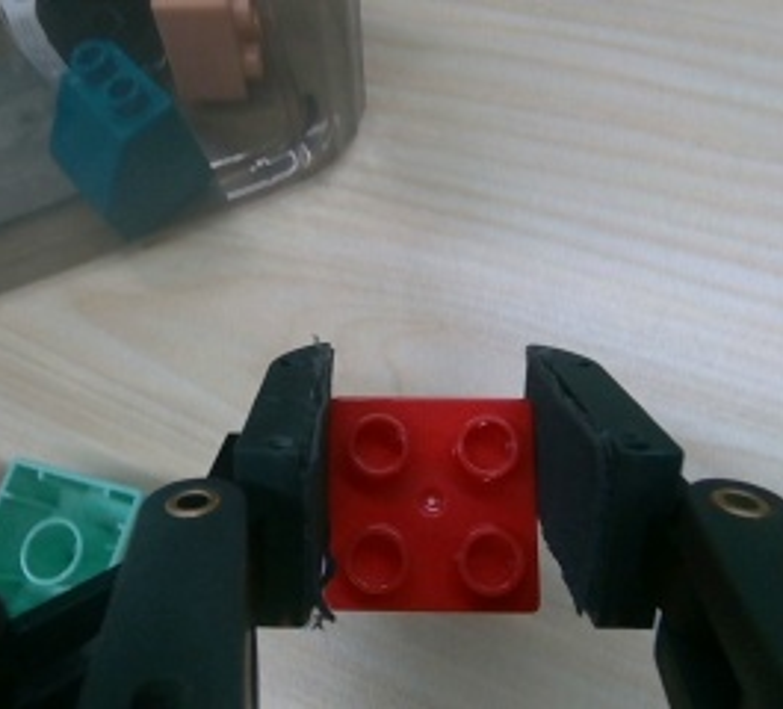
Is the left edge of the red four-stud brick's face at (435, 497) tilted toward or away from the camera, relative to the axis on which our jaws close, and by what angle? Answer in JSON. {"direction": "none", "degrees": 0}
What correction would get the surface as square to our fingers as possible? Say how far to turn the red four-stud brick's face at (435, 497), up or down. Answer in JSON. {"turn": "down", "degrees": 30}
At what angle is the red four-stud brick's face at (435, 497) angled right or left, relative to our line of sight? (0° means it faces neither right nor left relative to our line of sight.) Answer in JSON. {"direction": "right", "degrees": 6}
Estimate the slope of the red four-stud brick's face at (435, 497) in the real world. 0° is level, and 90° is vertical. 13 degrees
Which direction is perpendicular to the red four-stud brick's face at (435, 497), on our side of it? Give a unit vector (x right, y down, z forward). x=0.03, y=-0.20, z=-0.98
